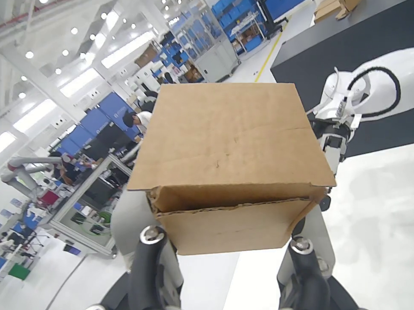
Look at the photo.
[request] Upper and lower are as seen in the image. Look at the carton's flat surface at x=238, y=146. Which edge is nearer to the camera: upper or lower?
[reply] Lower
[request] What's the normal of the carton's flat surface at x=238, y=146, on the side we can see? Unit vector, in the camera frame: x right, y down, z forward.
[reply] (-0.07, -0.71, -0.70)
